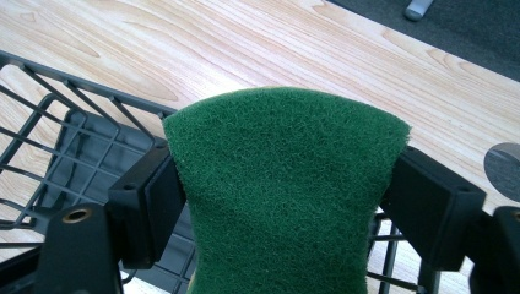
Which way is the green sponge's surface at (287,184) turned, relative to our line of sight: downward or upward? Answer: Down
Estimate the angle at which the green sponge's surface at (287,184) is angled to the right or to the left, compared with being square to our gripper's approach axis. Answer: Left by 1°
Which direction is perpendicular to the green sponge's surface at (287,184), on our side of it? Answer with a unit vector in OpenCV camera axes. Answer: (-0.01, 0.07, -1.00)
